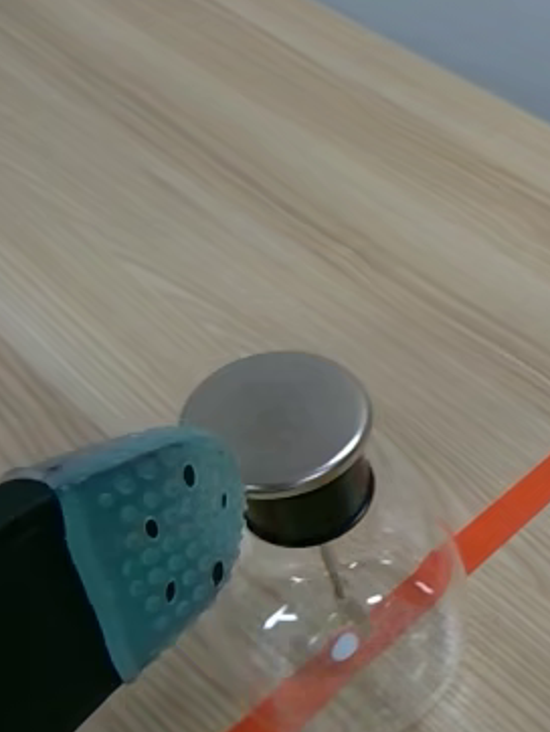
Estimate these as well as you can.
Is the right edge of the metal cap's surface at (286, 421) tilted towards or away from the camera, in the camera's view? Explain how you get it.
Normal (right, down, forward): [-0.19, -0.68, -0.71]
Result: Towards the camera.
